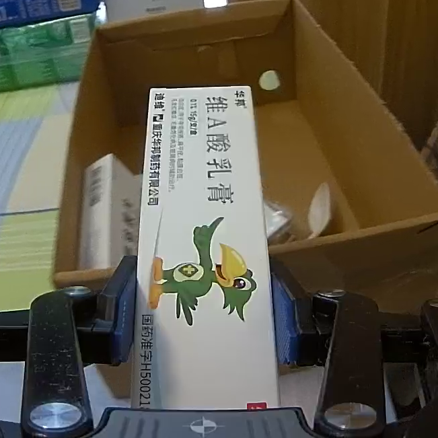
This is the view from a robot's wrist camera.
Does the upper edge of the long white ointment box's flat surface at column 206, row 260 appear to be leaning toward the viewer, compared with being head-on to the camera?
no

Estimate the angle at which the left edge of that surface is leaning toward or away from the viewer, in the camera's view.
away by 2 degrees

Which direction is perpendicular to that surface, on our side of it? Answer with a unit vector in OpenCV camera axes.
x=-0.01, y=-0.55, z=-0.84

